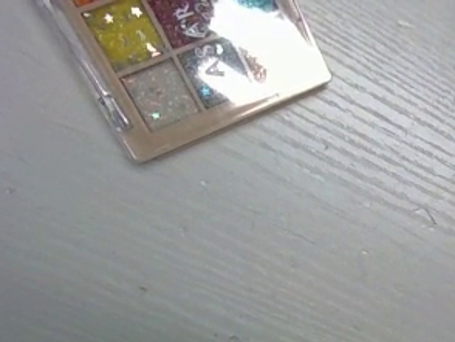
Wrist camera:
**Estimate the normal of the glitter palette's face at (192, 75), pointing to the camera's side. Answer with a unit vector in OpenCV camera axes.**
x=-0.04, y=-0.07, z=-1.00

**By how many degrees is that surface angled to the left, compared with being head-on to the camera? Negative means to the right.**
4

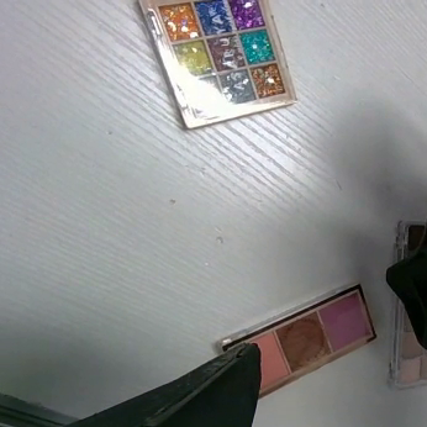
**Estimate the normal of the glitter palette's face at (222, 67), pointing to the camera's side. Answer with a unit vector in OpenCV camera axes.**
x=0.16, y=0.03, z=-0.99

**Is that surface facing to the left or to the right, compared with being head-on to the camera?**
to the right

